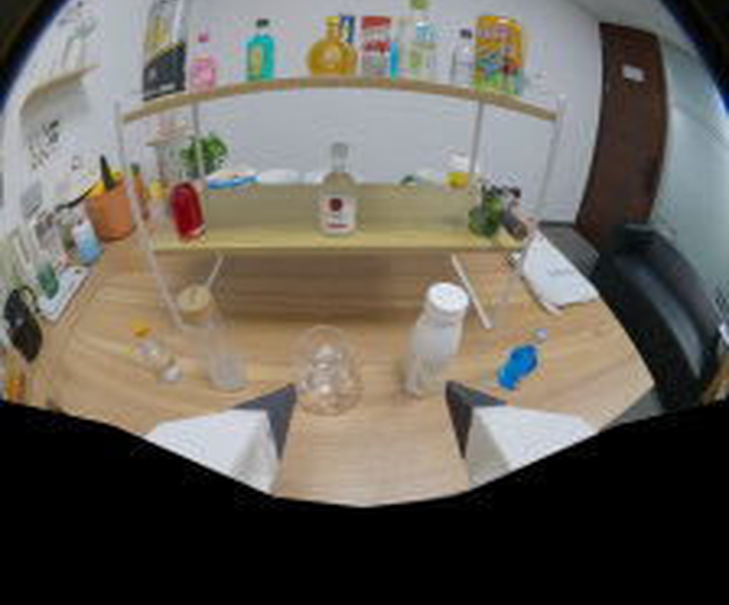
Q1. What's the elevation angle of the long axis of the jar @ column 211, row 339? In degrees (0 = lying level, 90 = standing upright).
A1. 87 deg.

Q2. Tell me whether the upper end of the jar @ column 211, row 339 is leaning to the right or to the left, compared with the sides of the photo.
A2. Left.

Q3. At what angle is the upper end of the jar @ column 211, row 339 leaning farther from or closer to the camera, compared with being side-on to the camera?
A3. Closer by 44 deg.

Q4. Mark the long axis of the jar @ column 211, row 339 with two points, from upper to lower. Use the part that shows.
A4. column 189, row 288 and column 237, row 389

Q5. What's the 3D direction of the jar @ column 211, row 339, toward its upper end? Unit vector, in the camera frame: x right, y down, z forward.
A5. (0.01, -0.76, -0.65)

